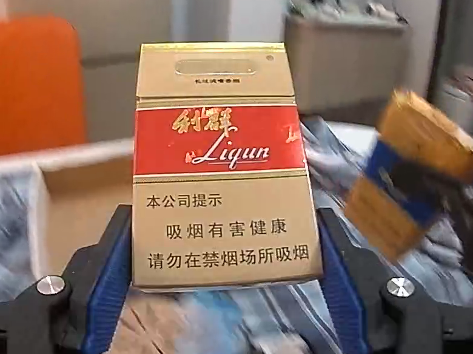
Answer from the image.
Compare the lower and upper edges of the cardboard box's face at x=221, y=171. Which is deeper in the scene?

Upper

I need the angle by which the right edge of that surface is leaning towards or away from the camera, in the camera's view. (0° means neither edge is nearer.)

3 deg away

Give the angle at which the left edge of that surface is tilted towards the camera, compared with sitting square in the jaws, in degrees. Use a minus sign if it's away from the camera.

2

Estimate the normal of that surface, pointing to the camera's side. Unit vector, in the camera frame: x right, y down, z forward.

x=0.08, y=-0.36, z=-0.93

